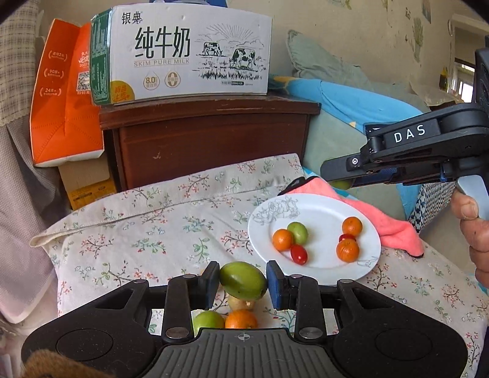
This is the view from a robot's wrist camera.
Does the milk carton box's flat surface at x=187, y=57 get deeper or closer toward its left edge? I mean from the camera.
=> closer
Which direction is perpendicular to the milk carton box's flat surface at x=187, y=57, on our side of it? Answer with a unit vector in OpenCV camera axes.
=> (0.53, 0.39, -0.76)
